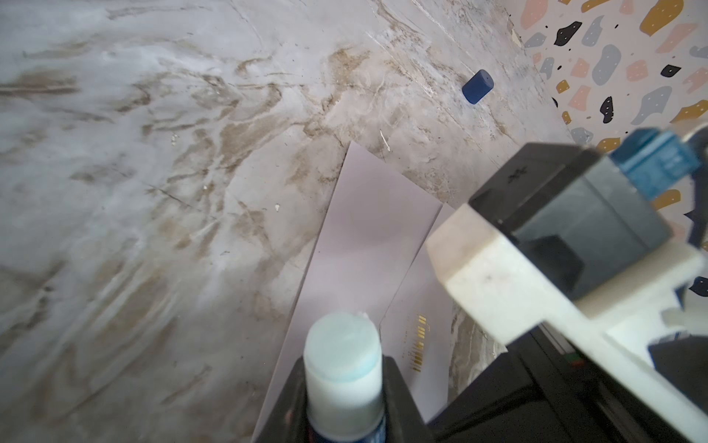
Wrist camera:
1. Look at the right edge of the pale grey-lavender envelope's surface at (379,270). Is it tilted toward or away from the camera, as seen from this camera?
Away from the camera
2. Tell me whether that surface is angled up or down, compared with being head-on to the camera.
Up
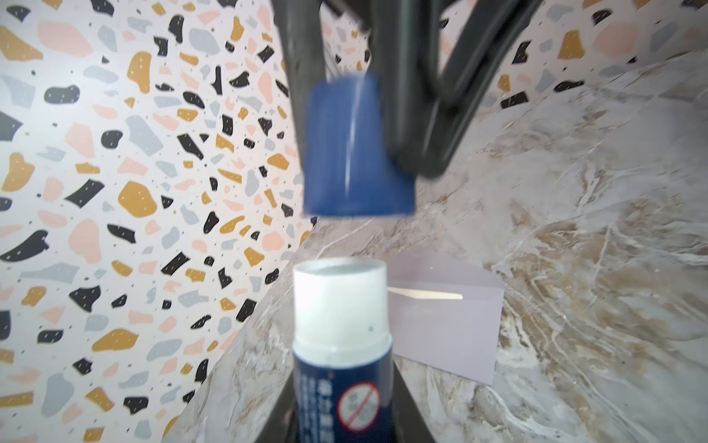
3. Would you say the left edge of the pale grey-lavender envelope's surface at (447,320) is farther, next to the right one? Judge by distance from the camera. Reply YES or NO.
YES
